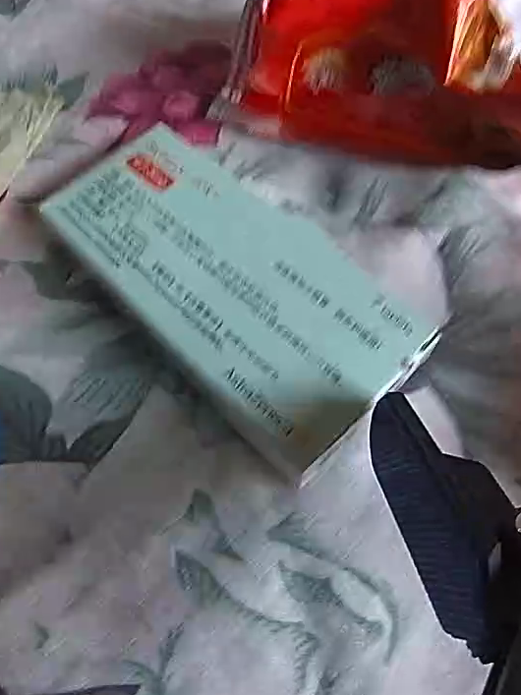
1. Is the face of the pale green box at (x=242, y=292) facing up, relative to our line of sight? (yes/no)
yes
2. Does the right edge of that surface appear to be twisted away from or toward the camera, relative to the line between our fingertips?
toward the camera
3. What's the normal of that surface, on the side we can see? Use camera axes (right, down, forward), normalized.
x=-0.07, y=-0.41, z=-0.91
